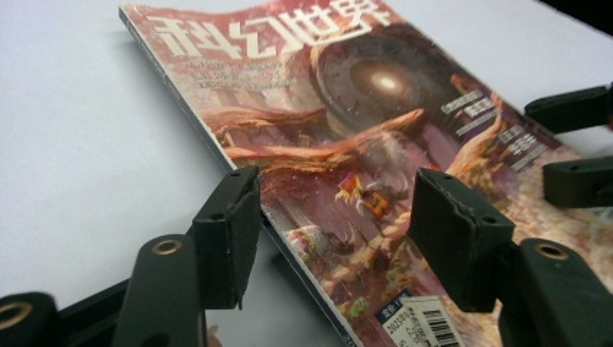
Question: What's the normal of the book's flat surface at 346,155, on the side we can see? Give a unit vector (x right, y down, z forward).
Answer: [0.18, -0.58, -0.79]

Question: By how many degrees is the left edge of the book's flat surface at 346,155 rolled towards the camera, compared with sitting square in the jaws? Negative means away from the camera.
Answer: 11

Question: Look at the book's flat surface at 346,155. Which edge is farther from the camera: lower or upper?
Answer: upper

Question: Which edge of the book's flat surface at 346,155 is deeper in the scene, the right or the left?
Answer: right

